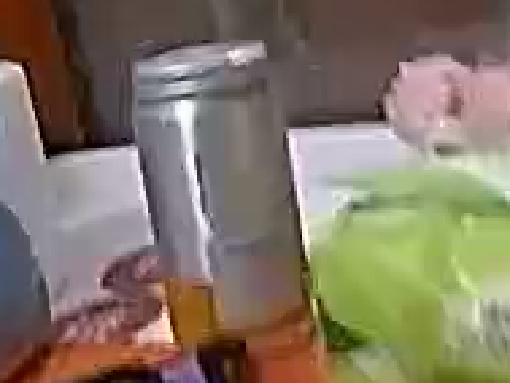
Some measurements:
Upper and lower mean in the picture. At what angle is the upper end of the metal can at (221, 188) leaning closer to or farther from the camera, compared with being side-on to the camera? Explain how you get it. Ends: upper (201, 42); lower (243, 334)
Axis, lower to upper (right, down, forward): (-0.14, -0.97, -0.17)
Result: Closer by 10 degrees
